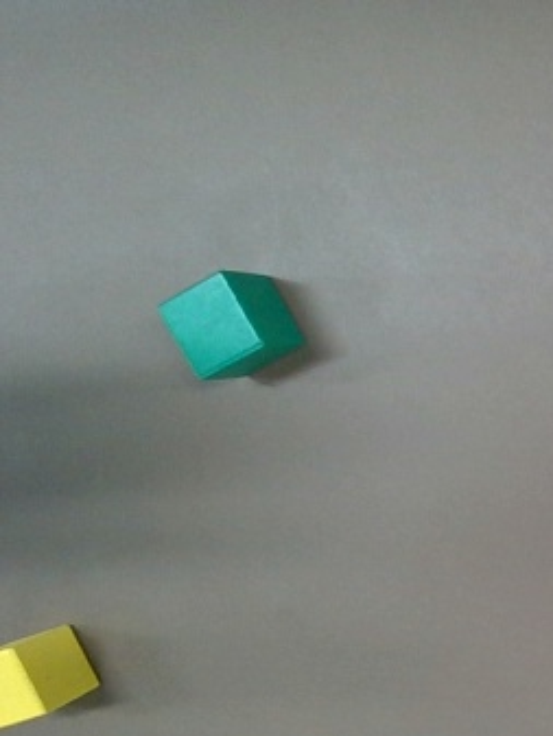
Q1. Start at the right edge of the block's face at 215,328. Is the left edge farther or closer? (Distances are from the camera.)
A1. Farther

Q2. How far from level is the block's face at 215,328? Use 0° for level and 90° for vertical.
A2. 1 deg

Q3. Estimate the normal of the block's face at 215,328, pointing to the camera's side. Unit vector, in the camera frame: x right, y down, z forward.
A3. (-0.51, 0.04, -0.86)

